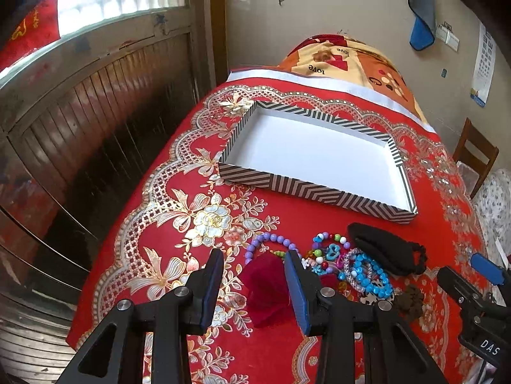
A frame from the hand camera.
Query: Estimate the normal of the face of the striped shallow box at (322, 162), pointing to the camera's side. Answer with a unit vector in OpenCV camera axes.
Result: [0.03, -0.62, -0.78]
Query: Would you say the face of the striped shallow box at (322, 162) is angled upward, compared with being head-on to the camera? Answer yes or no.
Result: yes
